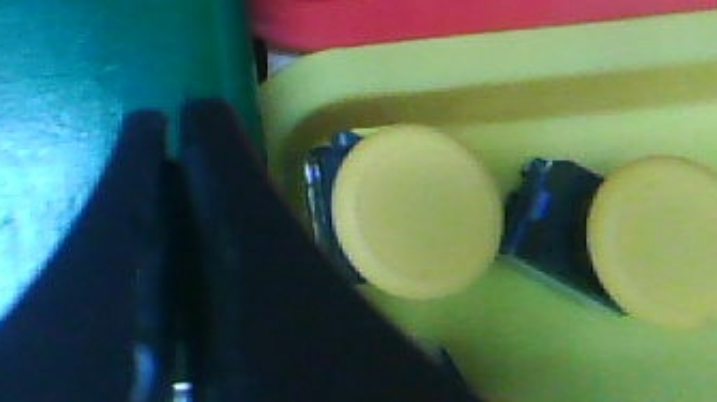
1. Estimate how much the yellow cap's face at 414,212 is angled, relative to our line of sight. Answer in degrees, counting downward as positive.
1
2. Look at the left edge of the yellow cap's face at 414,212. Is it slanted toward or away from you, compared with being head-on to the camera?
toward
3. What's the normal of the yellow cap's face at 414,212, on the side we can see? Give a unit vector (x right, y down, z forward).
[0.18, 0.01, -0.98]
